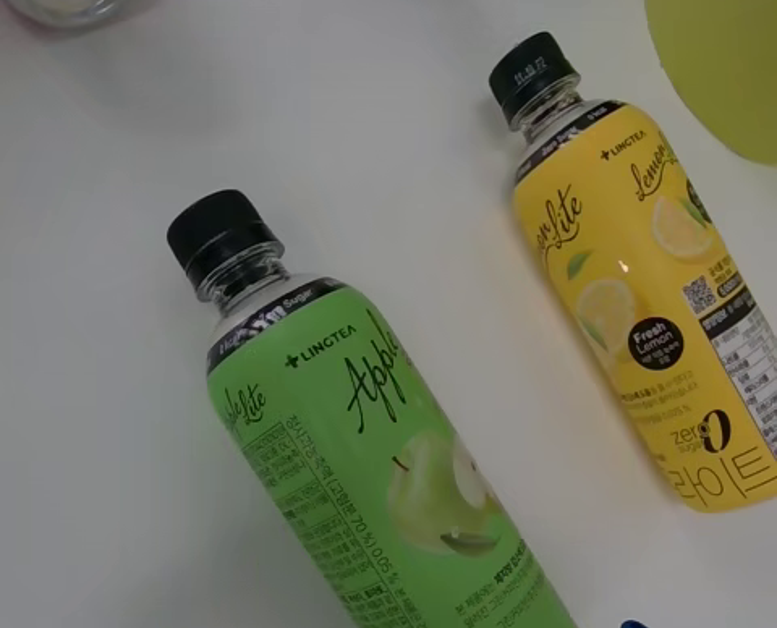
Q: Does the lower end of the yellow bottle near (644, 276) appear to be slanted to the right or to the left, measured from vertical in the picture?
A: right
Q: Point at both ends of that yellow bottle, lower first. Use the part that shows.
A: (763, 499) and (519, 45)
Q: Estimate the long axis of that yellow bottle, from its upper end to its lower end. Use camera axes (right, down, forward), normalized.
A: [0.49, 0.86, -0.15]
